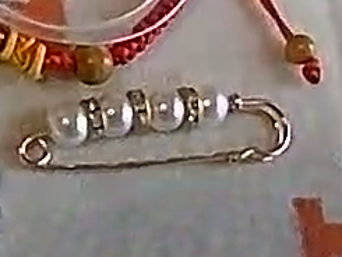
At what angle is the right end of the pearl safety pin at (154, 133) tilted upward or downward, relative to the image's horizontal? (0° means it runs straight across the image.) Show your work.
Ends: right (292, 126); left (16, 140)
Result: up by 3°
